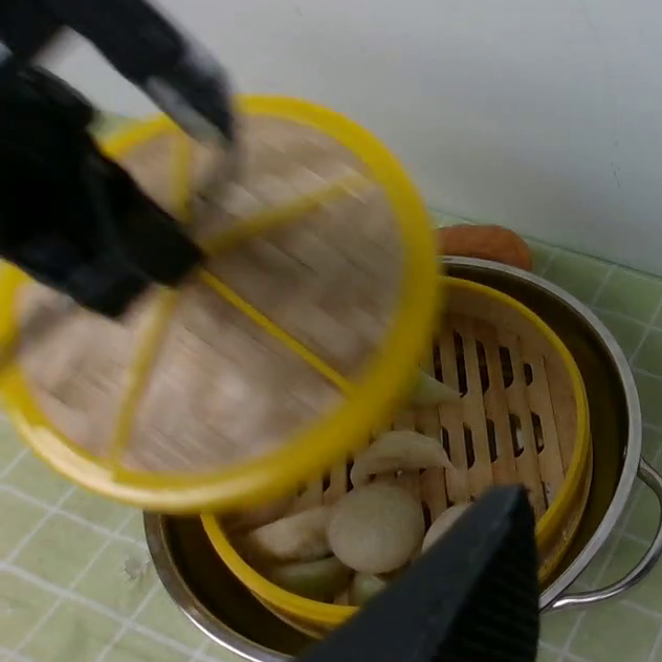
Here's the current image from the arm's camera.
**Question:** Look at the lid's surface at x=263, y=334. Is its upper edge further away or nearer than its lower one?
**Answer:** Further away

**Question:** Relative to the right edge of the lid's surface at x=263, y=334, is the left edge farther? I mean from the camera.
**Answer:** Yes

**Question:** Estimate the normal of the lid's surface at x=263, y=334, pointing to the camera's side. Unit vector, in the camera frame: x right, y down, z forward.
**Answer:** x=-0.28, y=-0.47, z=-0.84

